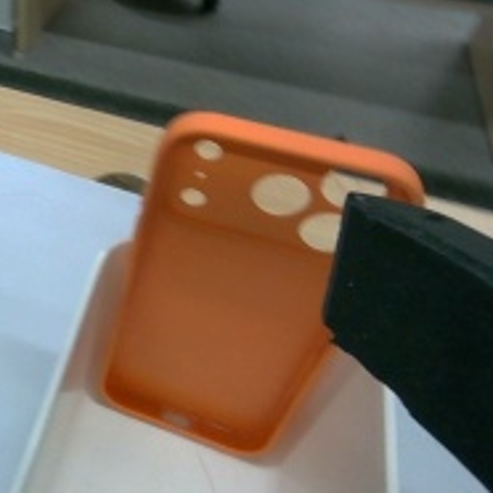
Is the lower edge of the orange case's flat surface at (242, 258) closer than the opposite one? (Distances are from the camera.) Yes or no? no
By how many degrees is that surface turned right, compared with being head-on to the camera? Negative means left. -4
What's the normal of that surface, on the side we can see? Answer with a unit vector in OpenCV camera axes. (-0.04, 0.70, -0.71)
